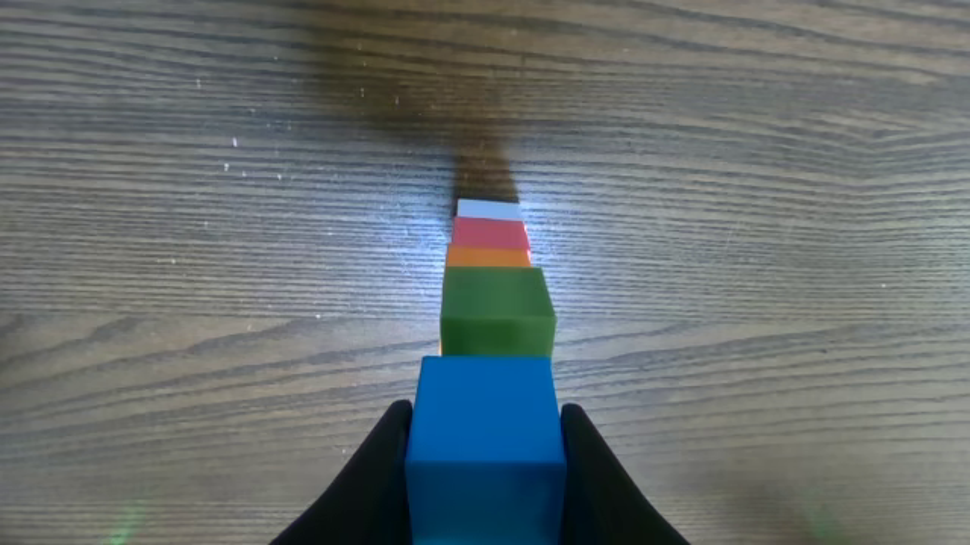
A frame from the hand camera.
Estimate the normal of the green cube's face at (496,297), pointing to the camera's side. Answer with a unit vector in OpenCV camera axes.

x=0.00, y=-0.88, z=-0.48

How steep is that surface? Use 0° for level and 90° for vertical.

86 degrees.

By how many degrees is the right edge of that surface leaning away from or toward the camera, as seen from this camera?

Away from the camera by 1 degree.

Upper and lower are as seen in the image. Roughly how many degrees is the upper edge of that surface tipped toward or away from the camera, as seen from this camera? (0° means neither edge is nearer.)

Away from the camera by 58 degrees.

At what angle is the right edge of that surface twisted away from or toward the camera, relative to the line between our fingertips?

Toward the camera by 1 degree.

